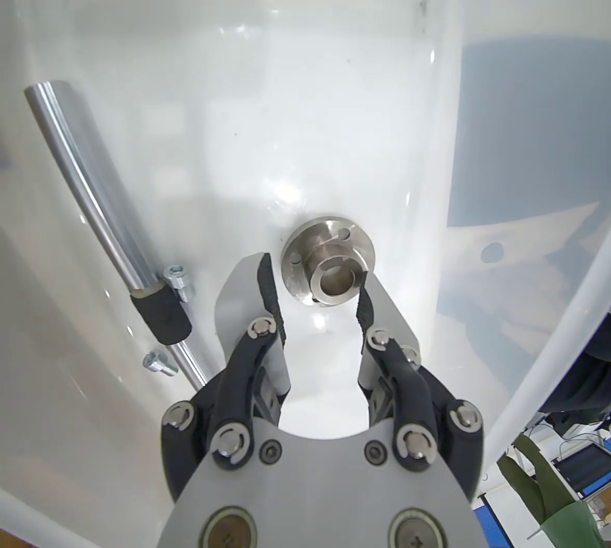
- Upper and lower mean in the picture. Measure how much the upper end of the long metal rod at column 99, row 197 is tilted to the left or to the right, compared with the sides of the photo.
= 22 deg to the left.
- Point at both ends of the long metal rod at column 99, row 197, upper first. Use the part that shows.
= column 57, row 80 and column 141, row 290
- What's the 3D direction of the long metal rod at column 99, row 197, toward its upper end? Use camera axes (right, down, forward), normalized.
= [-0.22, -0.93, -0.30]
